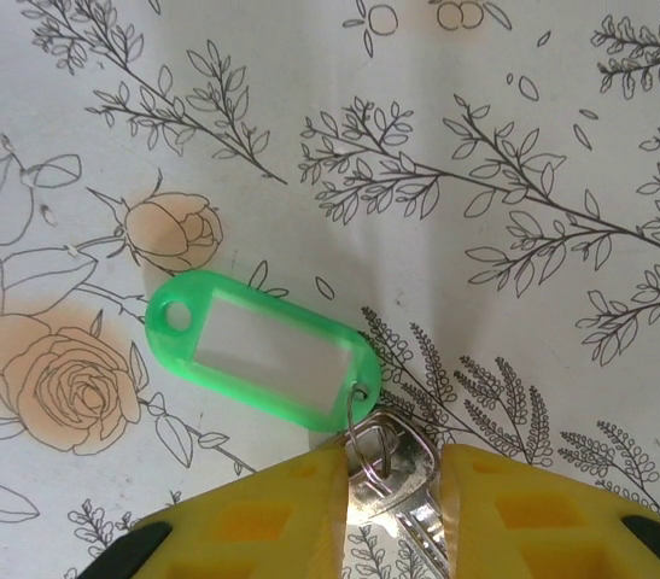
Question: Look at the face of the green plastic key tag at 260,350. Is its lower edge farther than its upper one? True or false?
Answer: True.

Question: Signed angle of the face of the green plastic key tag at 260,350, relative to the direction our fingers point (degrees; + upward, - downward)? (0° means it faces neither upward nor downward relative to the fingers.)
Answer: 19

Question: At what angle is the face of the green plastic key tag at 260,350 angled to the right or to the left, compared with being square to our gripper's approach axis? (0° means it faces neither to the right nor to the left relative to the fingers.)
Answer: Right by 1°.

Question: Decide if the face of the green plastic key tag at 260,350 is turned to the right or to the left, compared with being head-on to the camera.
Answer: Left.

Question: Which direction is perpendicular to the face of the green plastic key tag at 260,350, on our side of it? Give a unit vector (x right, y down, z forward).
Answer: [-0.11, 0.10, -0.99]

